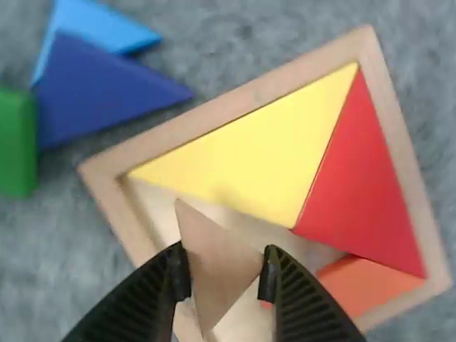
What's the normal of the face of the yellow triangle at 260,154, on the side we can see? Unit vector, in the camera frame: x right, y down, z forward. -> (0.08, 0.08, -0.99)
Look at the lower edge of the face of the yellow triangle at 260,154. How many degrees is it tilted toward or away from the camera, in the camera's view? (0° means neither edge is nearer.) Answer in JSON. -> {"direction": "away", "degrees": 2}
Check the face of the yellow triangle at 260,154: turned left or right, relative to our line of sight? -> Right
